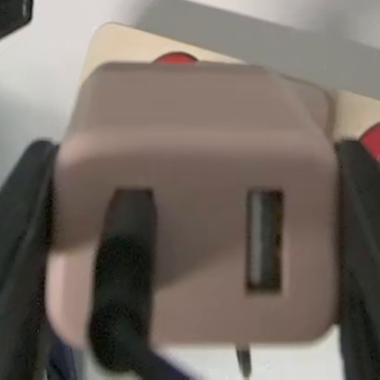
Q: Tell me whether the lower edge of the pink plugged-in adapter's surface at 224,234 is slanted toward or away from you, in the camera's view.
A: Away
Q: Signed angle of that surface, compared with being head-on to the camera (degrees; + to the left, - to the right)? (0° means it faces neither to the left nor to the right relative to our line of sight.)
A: -5
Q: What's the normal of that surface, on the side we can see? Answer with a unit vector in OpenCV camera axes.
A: x=0.03, y=0.39, z=-0.92
